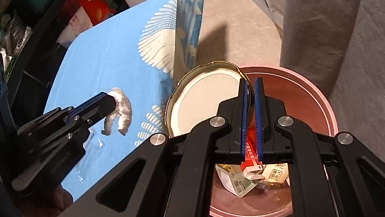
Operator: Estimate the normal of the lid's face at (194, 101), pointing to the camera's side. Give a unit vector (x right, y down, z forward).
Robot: x=-0.52, y=-0.37, z=-0.77
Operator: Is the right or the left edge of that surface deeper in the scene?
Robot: Left.
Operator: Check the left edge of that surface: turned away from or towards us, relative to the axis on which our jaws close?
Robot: Away.
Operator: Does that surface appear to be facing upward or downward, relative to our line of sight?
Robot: Up.
